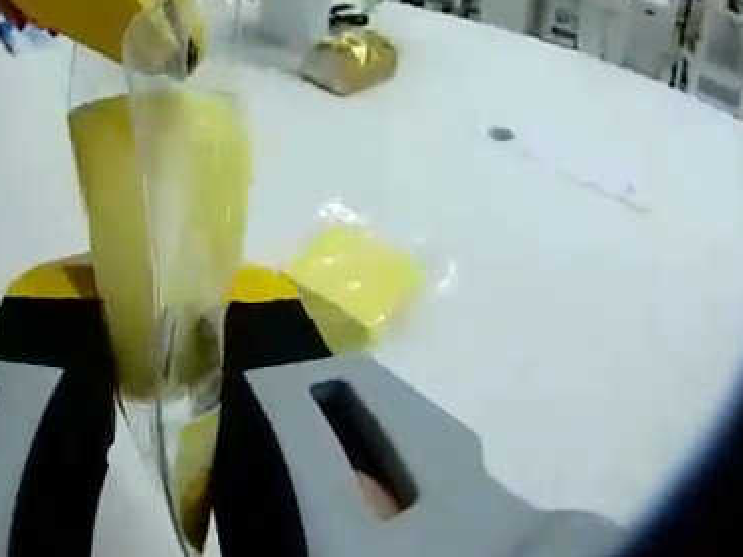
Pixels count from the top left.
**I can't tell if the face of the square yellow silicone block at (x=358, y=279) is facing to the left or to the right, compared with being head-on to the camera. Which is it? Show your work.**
Normal (right, down, forward): x=0.20, y=-0.66, z=-0.72
Result: Right.

